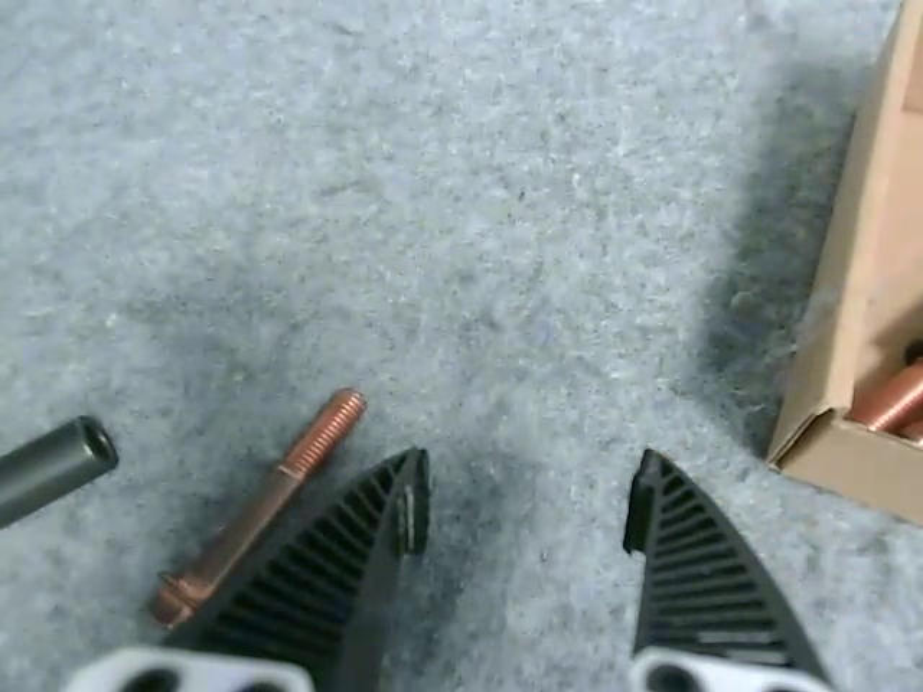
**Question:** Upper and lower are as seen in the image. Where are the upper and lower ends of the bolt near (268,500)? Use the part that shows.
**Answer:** (359,393) and (163,625)

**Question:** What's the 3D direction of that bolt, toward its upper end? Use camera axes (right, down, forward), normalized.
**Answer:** [0.57, -0.72, 0.40]

